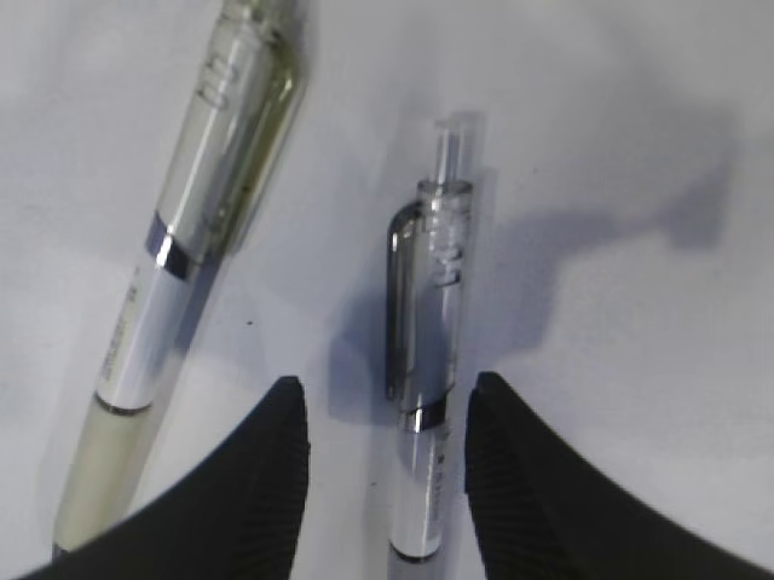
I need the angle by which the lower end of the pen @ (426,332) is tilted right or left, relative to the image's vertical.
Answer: left by 4°
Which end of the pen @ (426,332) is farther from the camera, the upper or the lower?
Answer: lower
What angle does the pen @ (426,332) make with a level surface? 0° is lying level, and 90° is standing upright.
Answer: 3°
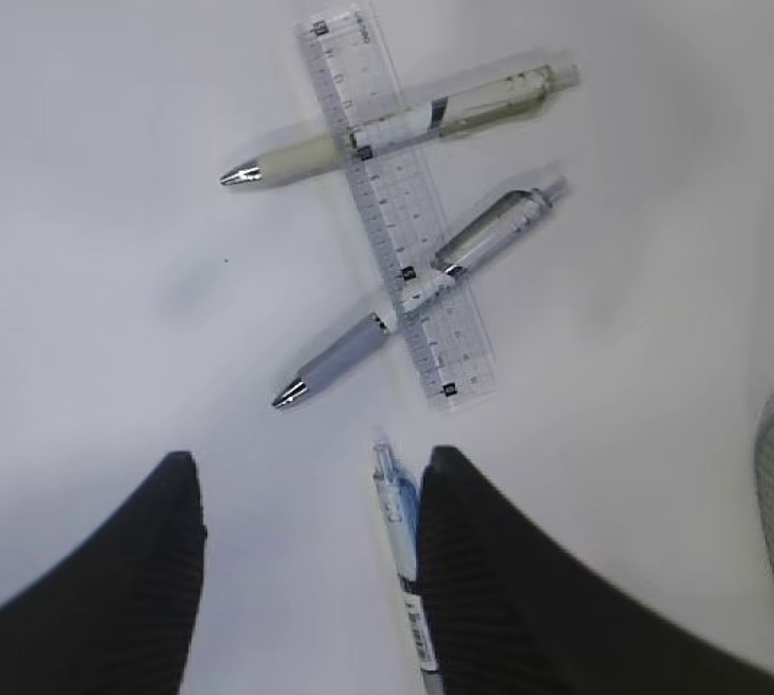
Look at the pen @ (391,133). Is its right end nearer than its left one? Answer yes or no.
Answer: no
